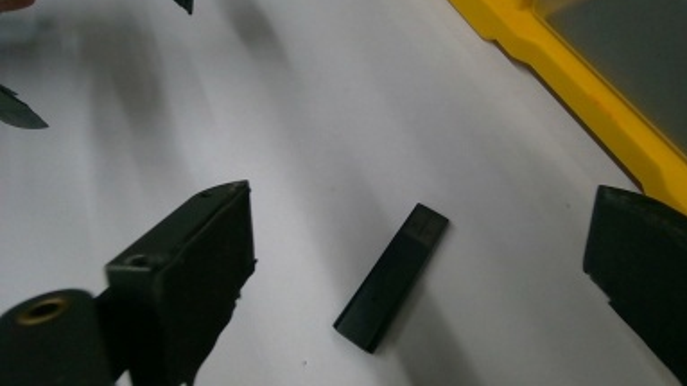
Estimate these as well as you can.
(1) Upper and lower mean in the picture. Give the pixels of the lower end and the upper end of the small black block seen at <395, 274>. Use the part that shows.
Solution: <352, 342> and <435, 210>
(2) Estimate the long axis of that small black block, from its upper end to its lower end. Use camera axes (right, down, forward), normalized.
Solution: (-0.58, 0.78, -0.26)
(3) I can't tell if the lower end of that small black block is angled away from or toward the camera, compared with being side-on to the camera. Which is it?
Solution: toward
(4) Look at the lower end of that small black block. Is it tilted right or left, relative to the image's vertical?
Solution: left
